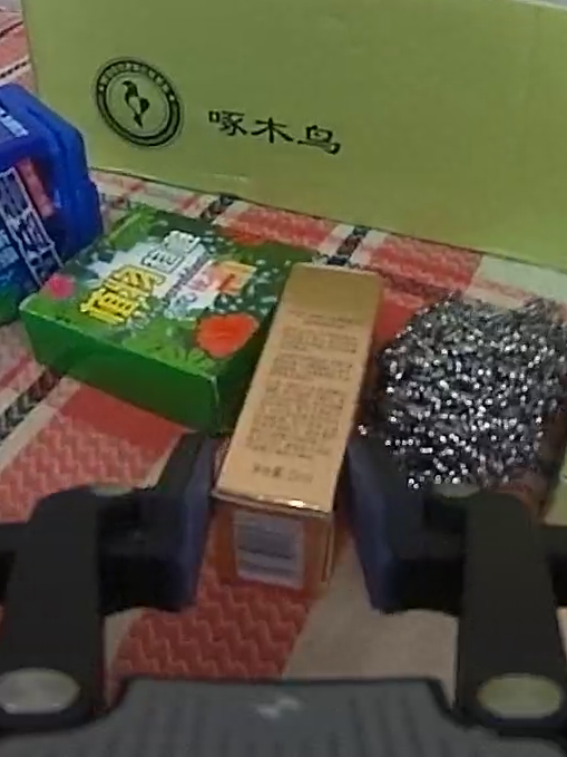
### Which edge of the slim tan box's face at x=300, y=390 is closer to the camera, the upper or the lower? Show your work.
Normal (right, down, forward): x=-0.03, y=-0.73, z=-0.68
Result: The lower edge

